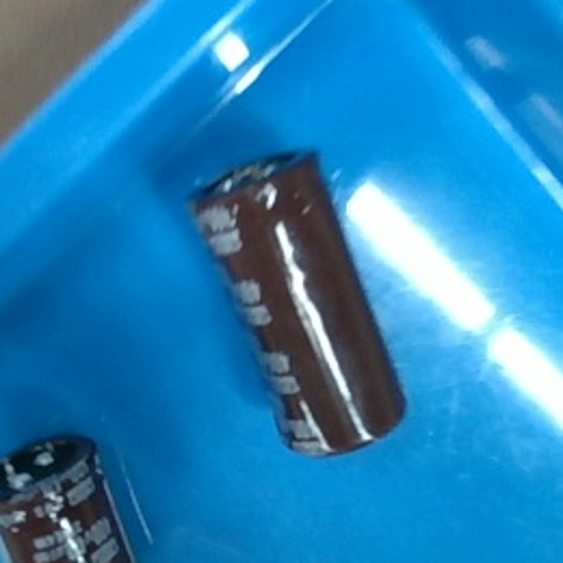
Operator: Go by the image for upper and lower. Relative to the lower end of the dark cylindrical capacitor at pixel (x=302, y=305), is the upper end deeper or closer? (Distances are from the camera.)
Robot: Closer.
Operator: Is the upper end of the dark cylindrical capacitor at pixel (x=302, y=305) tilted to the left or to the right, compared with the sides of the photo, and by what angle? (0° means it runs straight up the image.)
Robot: 20° to the left.
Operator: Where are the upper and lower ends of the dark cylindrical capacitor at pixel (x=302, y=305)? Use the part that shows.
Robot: (x=251, y=164) and (x=353, y=449)
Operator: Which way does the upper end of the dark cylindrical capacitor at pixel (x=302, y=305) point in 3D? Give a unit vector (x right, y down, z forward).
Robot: [-0.33, -0.91, -0.27]
